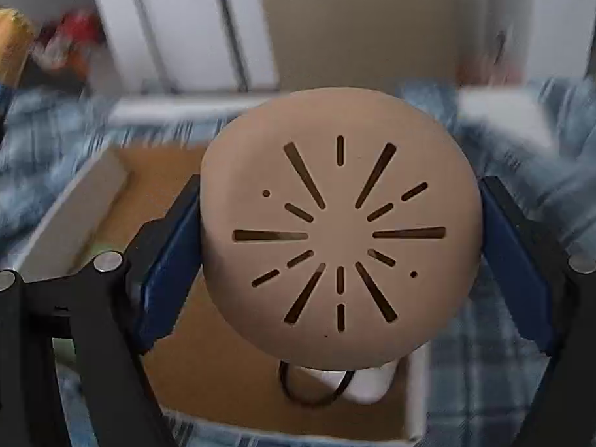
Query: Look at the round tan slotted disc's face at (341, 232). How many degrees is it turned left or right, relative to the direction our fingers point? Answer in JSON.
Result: {"direction": "right", "degrees": 4}
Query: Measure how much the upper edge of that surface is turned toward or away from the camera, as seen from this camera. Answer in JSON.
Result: {"direction": "toward", "degrees": 6}
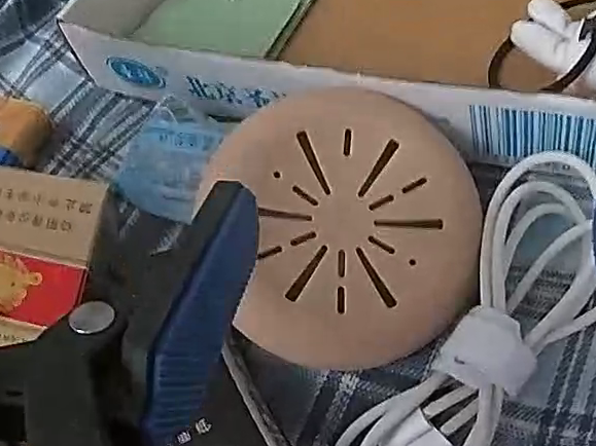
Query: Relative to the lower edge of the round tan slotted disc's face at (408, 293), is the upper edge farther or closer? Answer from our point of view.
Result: Farther
